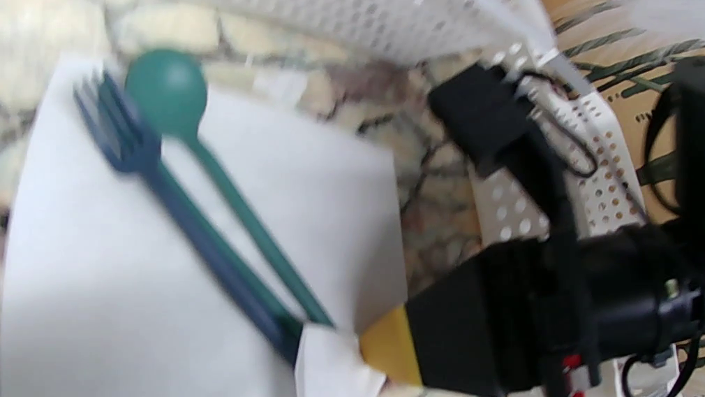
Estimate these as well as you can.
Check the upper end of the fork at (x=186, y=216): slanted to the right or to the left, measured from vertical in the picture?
left

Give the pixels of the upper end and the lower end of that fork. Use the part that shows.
(x=85, y=78) and (x=305, y=354)

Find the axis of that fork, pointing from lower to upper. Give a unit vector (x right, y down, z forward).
[-0.59, -0.79, -0.15]

